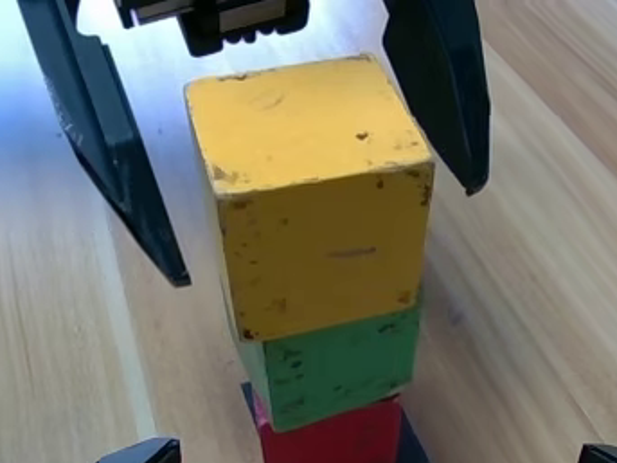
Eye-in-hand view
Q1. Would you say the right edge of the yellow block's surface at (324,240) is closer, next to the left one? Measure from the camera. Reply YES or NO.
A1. NO

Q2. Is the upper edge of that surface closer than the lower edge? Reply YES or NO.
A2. YES

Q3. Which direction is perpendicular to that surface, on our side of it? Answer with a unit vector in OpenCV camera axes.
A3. [0.27, 0.59, -0.76]

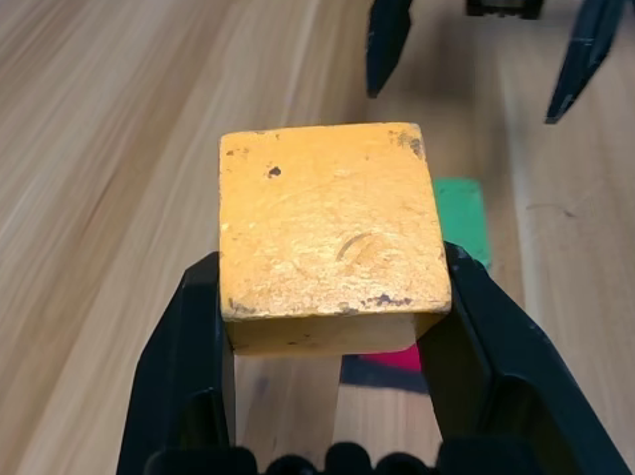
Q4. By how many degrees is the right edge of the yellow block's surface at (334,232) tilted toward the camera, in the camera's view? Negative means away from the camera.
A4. -4

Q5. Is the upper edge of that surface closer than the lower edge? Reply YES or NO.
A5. NO

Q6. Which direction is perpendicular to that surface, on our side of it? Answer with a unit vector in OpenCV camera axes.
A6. [0.04, -0.37, -0.93]

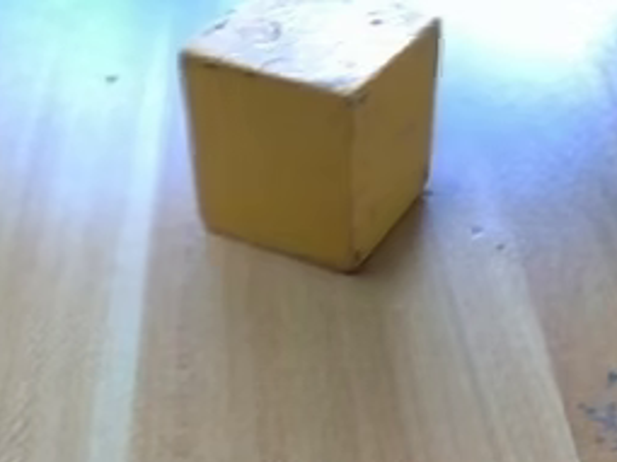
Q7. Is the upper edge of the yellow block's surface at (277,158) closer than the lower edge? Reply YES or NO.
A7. YES

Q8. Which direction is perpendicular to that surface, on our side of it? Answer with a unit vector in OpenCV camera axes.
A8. [-0.49, 0.47, -0.73]

